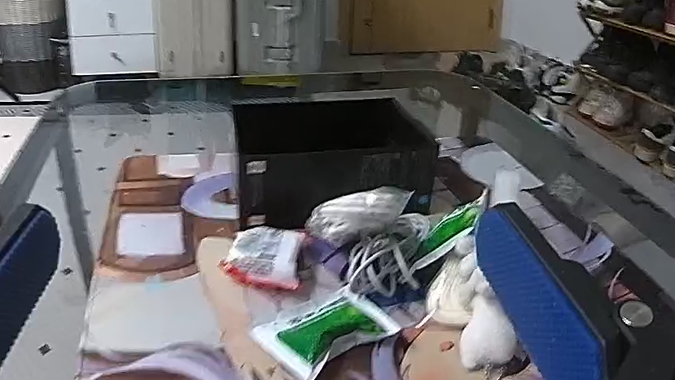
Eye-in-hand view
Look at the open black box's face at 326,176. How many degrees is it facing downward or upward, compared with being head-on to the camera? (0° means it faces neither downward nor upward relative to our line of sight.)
Down by 28°.
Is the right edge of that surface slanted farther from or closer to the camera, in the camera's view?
Farther.
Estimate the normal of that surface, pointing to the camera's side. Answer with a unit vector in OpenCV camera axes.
[0.27, 0.48, -0.83]
